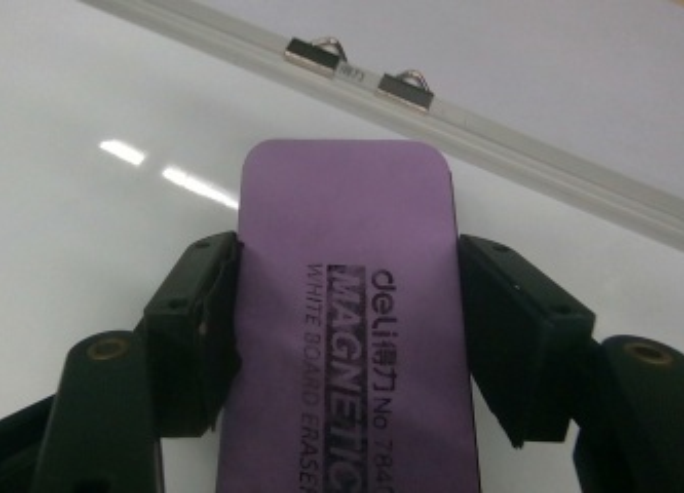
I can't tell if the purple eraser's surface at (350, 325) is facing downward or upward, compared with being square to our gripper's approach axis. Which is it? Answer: upward
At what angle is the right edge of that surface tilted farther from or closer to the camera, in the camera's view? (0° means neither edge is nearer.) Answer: farther from the camera by 4°
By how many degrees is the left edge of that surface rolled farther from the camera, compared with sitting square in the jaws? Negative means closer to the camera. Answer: 3
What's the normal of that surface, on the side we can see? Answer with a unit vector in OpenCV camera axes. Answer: x=0.05, y=-0.29, z=-0.96
